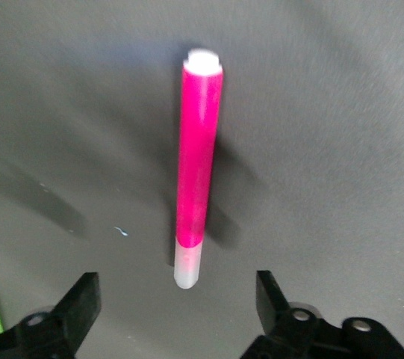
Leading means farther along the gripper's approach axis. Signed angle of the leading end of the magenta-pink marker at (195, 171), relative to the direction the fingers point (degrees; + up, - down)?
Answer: -60
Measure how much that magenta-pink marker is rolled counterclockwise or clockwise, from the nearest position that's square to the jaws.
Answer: clockwise by 6°
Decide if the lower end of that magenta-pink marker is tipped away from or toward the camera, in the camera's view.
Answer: away
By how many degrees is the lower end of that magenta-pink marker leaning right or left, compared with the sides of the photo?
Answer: left by 5°
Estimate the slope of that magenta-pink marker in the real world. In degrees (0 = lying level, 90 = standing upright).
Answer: 2°
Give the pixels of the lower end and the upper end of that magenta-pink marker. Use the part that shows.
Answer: (185, 289) and (205, 49)
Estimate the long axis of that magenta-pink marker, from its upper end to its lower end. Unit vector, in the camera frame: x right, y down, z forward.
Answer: (-0.08, 0.82, 0.57)
